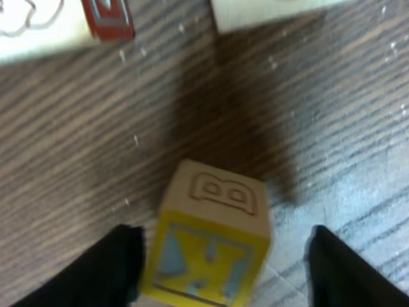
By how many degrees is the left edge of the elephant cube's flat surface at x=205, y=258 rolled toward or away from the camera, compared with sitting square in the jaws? Away by 2 degrees.
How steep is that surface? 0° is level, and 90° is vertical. 8 degrees.
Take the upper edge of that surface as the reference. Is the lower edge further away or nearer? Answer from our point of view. Further away.
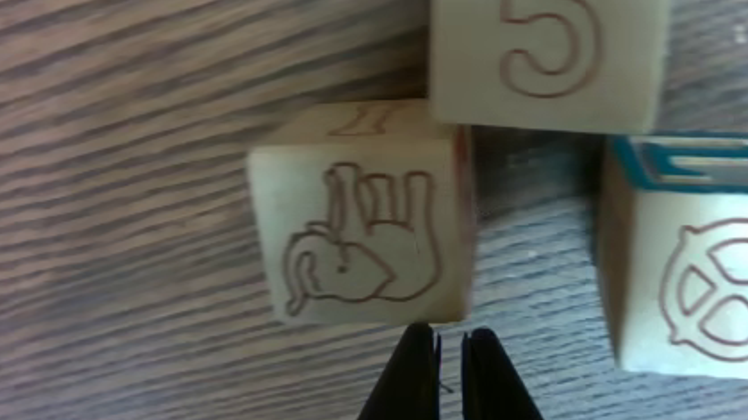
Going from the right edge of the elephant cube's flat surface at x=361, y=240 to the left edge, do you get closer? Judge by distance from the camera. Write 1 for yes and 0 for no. 0
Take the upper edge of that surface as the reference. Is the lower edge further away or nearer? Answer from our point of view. Further away.
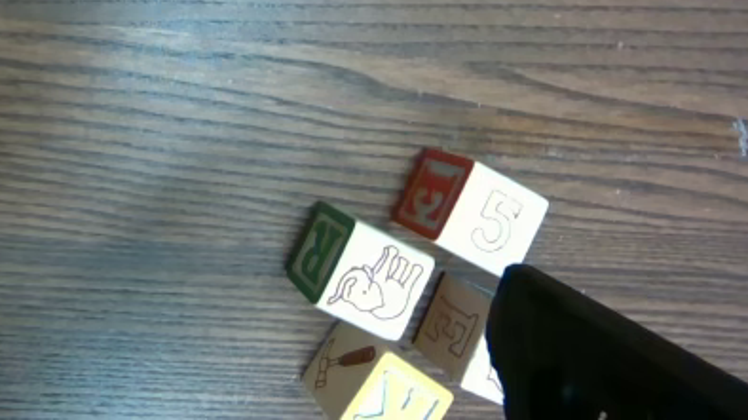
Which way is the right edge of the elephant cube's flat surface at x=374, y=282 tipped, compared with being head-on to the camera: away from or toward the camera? Away.
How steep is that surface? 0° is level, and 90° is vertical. 0 degrees.
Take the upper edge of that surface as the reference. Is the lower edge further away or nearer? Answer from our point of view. Further away.
